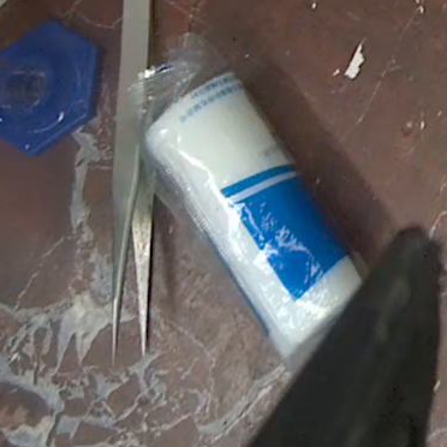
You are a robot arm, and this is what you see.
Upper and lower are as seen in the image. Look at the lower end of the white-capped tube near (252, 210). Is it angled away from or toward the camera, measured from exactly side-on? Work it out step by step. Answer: Ends: lower (326, 326); upper (179, 97)
Axis, upper to lower (right, down, forward): (0.57, 0.79, -0.20)
Result: toward
